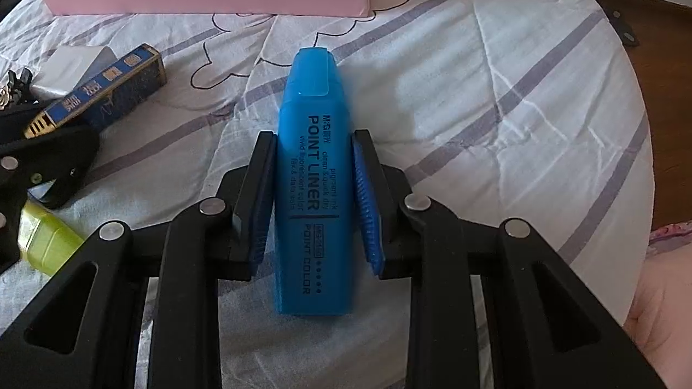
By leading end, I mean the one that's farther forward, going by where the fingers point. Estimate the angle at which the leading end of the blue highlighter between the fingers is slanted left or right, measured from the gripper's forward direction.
1° left
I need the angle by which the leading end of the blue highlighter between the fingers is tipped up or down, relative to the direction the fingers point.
36° up
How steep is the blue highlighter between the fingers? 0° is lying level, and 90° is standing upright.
6°
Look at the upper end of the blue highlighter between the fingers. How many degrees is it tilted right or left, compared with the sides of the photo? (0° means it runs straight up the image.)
1° left
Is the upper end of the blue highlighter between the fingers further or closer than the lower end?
further
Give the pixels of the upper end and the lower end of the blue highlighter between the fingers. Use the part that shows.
(312, 47) and (316, 315)
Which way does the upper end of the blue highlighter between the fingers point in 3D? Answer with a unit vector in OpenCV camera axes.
x=-0.06, y=-0.96, z=0.27
